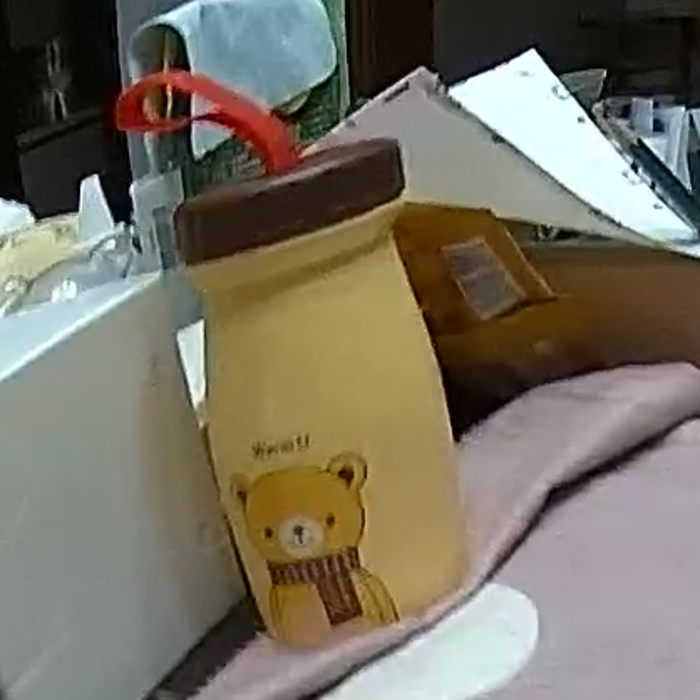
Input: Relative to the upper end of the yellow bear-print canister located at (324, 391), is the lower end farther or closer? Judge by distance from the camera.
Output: farther
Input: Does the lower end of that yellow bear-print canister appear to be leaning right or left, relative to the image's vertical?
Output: right
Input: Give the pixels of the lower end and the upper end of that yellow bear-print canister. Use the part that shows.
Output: (377, 627) and (290, 157)
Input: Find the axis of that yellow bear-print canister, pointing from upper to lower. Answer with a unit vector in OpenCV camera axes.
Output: [0.22, 0.96, 0.18]
